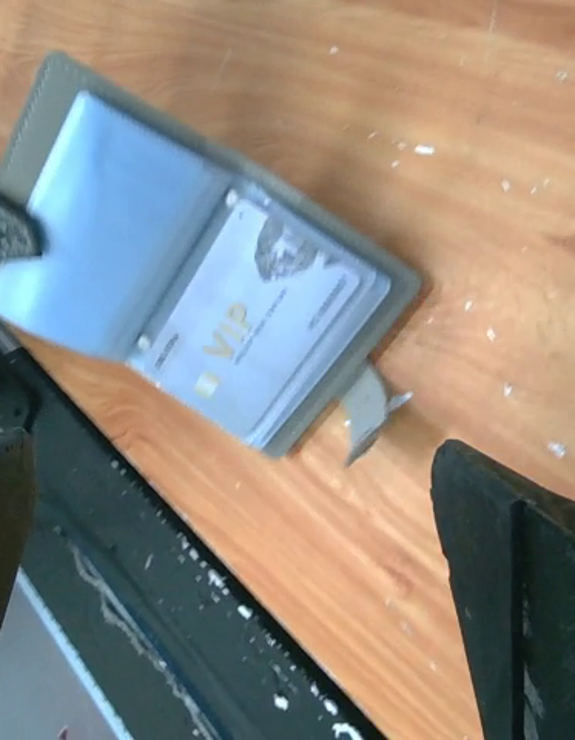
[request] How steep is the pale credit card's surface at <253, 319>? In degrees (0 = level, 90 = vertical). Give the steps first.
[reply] Normal (right, down, forward): [-0.14, 0.45, -0.88]
Up: [-0.62, -0.03, -0.79]
Result: 40°.
